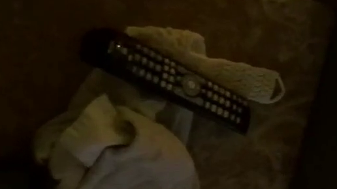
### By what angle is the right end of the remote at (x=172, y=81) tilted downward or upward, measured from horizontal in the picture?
26° down

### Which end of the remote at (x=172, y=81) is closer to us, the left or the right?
left

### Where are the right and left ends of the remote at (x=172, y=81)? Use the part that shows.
(x=252, y=120) and (x=83, y=37)

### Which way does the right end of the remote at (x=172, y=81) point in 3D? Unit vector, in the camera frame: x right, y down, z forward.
(0.81, 0.38, 0.44)

